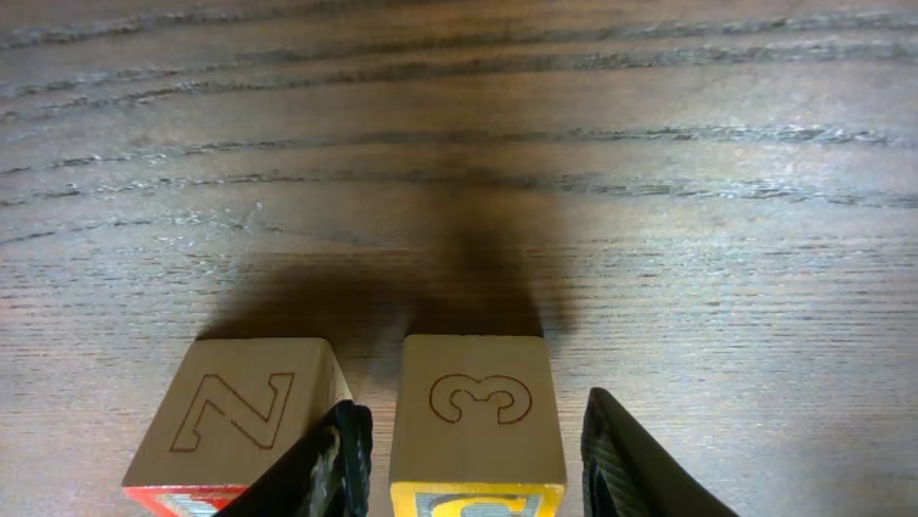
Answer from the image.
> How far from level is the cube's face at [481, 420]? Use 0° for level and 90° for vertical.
89°.
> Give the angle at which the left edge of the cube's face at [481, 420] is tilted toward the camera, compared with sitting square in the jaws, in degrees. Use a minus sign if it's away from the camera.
1
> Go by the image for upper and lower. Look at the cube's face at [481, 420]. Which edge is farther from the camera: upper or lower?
The upper edge.
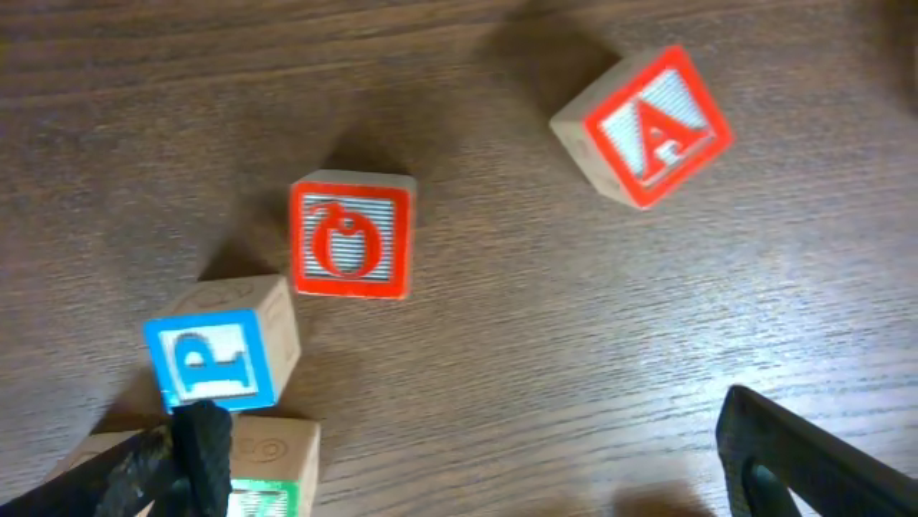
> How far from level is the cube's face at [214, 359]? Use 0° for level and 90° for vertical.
1°.
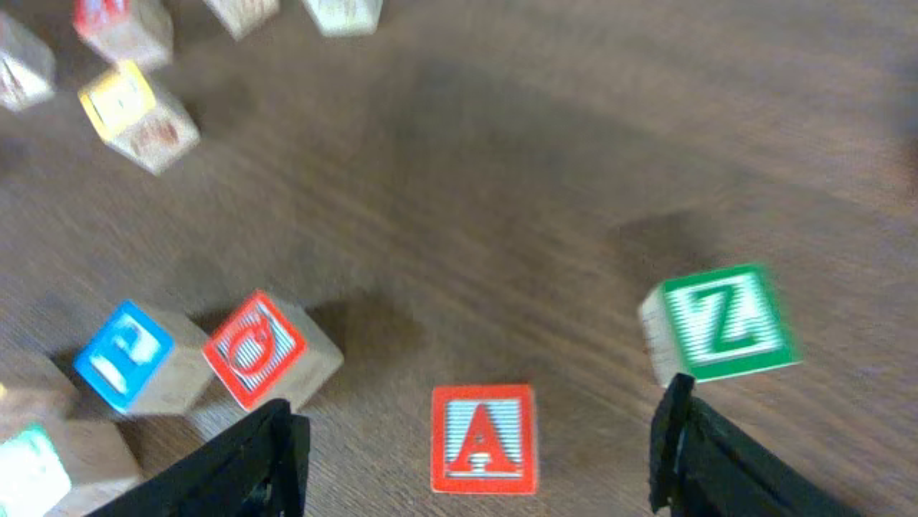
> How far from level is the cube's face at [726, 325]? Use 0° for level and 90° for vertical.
4°.
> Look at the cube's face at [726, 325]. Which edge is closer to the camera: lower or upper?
The lower edge.
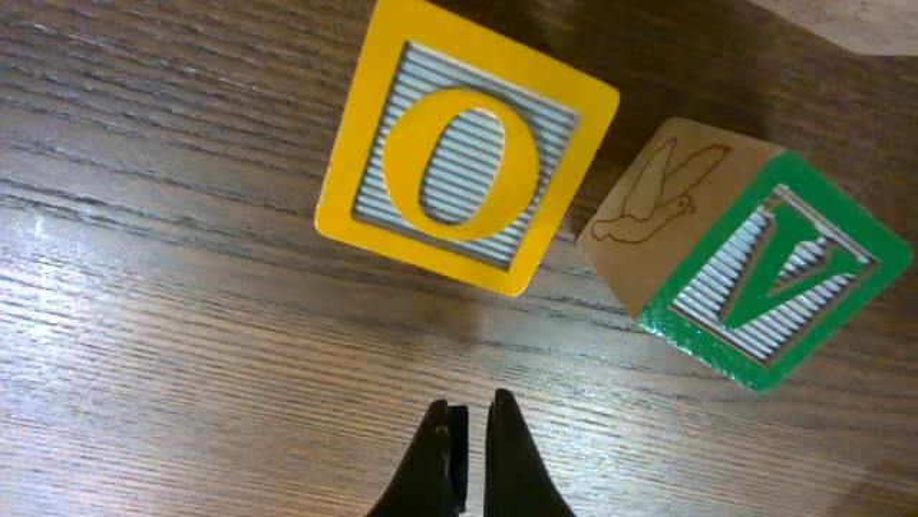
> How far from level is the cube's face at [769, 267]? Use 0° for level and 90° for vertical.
1°.
